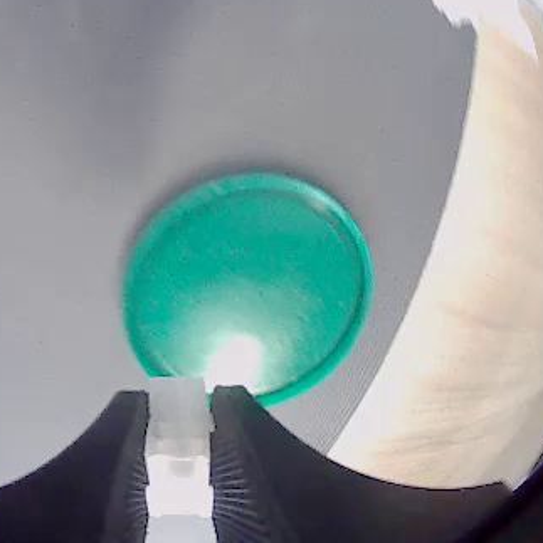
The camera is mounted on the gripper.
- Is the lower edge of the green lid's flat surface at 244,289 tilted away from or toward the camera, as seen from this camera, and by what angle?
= away by 16°
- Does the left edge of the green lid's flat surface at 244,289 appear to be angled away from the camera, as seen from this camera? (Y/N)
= N
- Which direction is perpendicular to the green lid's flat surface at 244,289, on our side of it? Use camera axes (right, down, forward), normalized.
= x=0.21, y=0.23, z=-0.95
